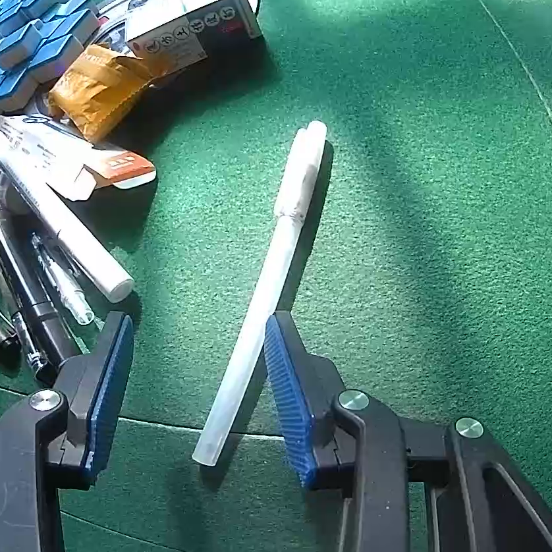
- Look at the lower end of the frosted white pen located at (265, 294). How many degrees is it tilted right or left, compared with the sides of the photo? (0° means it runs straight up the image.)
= 18° left
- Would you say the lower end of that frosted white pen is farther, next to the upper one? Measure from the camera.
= no
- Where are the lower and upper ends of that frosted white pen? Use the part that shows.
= (202, 464) and (316, 120)
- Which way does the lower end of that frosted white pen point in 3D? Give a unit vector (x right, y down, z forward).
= x=-0.29, y=0.91, z=-0.29
